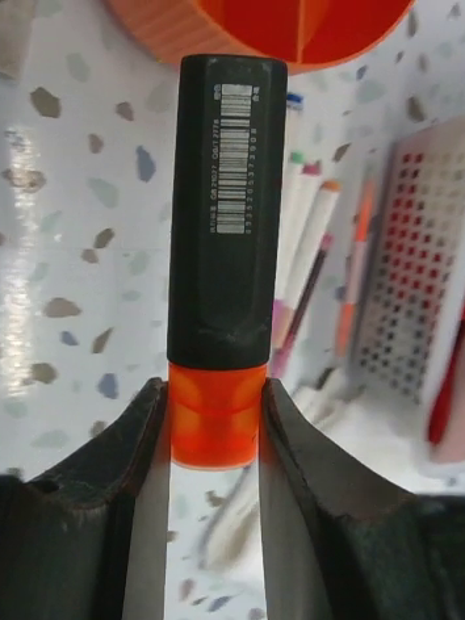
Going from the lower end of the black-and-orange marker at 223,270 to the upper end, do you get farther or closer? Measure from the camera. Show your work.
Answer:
Ends: upper 236,56; lower 211,469
Axis, lower to upper (right, down, forward): x=0.06, y=-0.96, z=-0.28
Result: Closer
